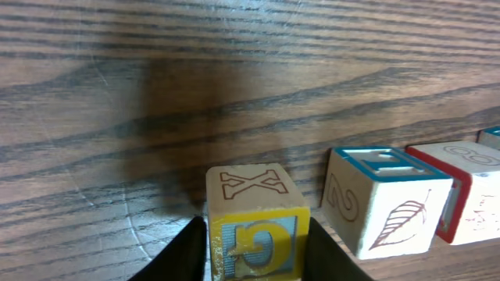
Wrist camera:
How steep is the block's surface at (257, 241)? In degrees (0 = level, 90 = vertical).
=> 7 degrees.
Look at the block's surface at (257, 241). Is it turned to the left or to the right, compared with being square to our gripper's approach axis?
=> To the right.
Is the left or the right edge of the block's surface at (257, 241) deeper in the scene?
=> The right edge.
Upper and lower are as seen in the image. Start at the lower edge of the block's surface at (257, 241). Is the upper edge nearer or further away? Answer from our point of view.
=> Nearer.
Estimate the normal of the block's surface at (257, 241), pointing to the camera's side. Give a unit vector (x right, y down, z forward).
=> [0.17, 0.23, -0.96]
